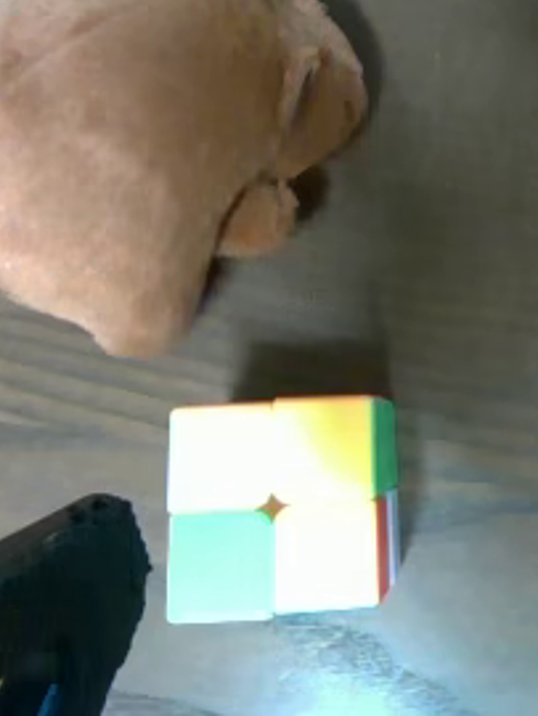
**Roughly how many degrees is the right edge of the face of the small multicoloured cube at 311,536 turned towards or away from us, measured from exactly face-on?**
Towards by 11 degrees

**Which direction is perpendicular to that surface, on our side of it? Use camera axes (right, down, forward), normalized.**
x=-0.24, y=-0.12, z=-0.96

